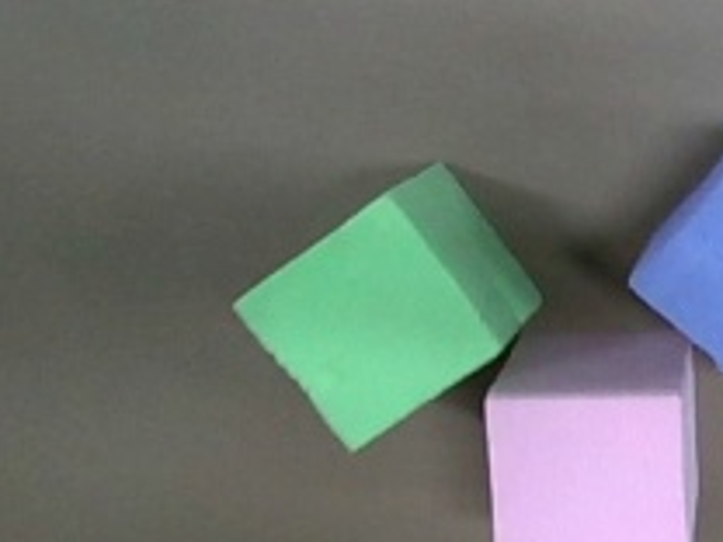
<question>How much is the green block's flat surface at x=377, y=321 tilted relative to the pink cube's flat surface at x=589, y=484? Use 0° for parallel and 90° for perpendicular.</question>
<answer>1°.</answer>
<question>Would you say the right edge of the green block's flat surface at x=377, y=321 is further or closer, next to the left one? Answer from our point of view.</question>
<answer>Closer.</answer>
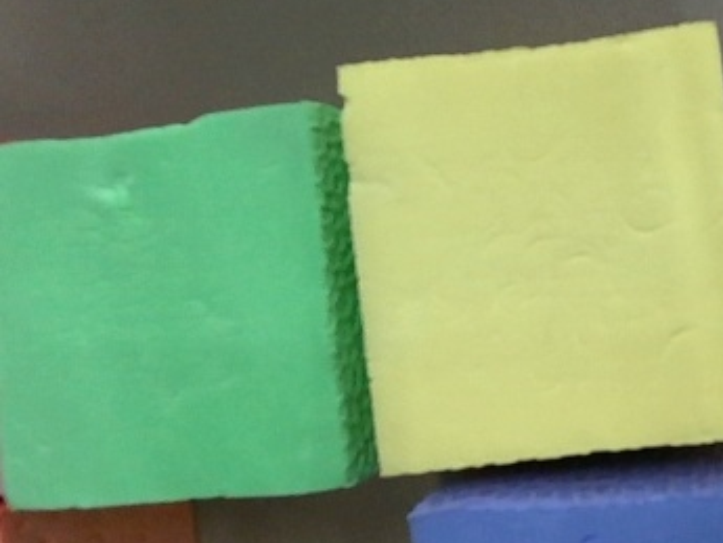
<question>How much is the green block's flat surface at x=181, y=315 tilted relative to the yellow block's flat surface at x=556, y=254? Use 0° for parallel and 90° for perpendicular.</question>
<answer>1°.</answer>
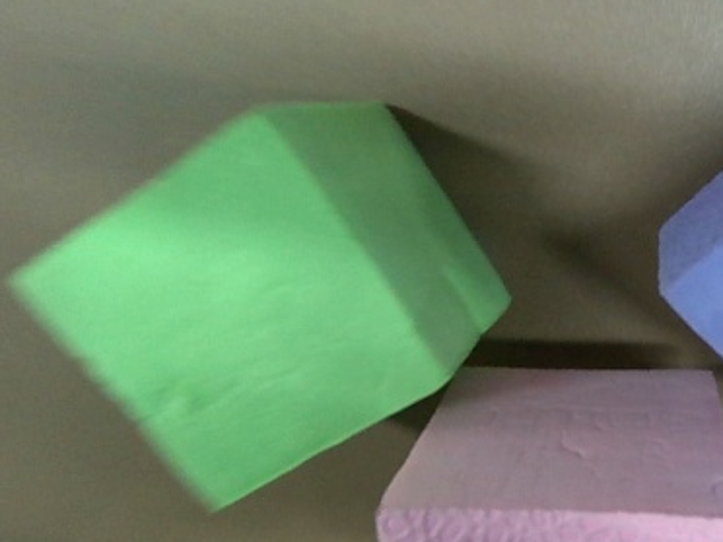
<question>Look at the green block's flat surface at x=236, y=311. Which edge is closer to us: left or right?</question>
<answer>The right edge.</answer>
